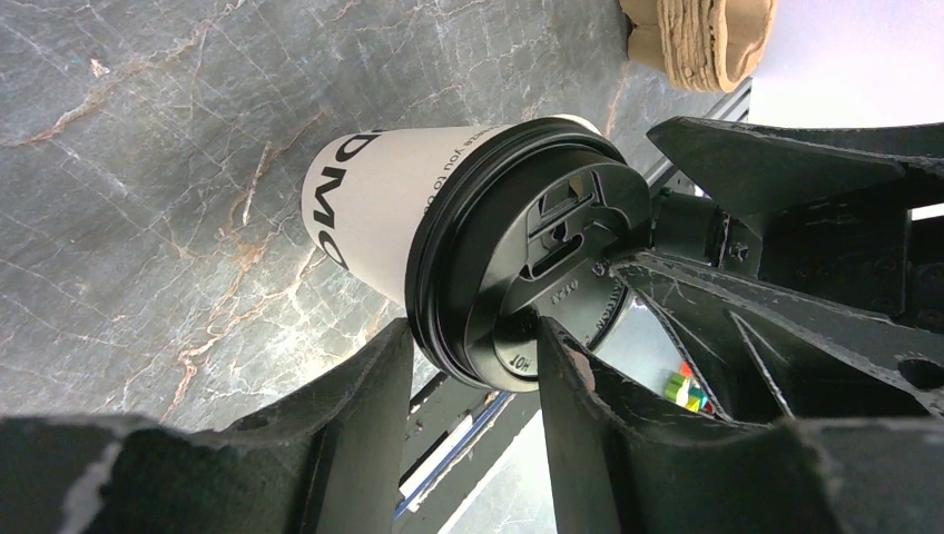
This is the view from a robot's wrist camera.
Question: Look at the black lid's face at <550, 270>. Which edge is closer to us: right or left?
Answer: Left.

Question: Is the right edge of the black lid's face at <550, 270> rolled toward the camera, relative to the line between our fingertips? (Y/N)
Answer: N

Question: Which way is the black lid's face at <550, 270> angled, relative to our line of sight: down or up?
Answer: Down.

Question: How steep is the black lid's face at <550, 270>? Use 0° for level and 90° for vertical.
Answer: 12°.

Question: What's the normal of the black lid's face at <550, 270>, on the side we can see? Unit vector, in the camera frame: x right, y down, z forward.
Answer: (0.59, 0.36, -0.73)

